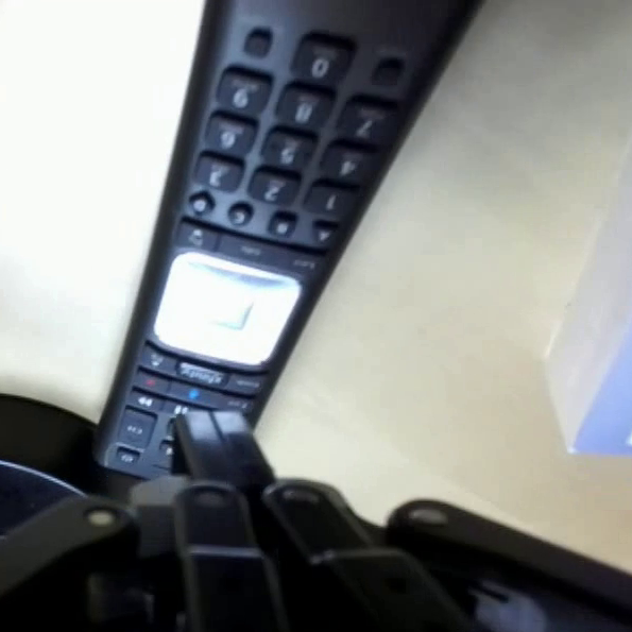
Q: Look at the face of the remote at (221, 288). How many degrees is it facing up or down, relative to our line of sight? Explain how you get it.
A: Normal (right, down, forward): (-0.05, 0.68, -0.73)
Result: Down by 41°
